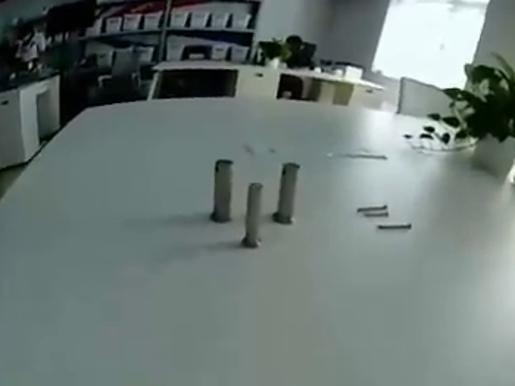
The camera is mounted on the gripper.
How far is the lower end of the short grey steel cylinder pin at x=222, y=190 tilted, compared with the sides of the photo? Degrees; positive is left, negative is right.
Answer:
3
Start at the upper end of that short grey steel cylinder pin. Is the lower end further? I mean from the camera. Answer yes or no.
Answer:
Yes
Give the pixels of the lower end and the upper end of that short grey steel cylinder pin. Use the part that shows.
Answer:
x=221, y=221 and x=224, y=159
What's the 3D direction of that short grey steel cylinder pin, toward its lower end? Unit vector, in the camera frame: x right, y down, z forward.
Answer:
[-0.09, 0.90, 0.42]
